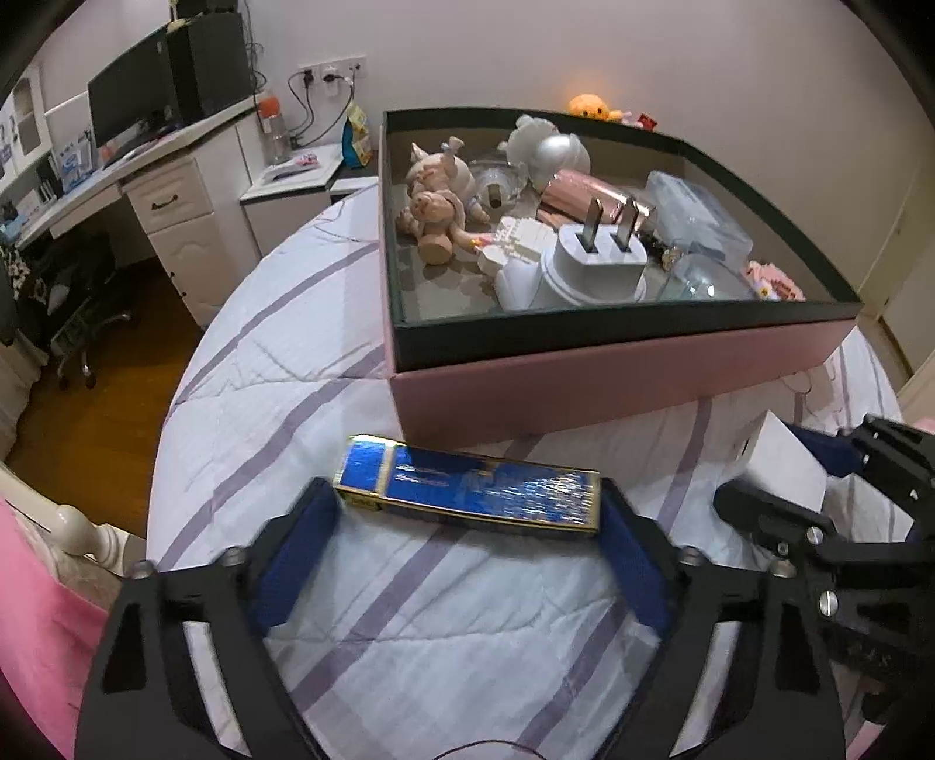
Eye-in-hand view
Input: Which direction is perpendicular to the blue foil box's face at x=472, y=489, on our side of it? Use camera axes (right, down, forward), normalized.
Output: x=0.05, y=-0.60, z=-0.80
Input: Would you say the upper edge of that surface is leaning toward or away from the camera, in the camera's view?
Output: away
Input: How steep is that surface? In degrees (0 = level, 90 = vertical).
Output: 0°
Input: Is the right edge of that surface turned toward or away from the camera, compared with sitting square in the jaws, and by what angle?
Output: away by 1°
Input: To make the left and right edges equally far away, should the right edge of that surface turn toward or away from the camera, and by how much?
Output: turn it toward the camera by 4°
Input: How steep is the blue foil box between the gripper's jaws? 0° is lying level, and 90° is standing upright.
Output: 0°
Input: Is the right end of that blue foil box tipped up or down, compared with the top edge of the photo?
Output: down
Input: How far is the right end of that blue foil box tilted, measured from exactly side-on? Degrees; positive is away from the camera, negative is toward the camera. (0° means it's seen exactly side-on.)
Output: -1
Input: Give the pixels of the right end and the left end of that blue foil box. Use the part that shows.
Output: x=600, y=512 and x=337, y=462
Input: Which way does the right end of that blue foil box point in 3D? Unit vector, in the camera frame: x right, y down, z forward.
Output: x=0.98, y=0.18, z=-0.07
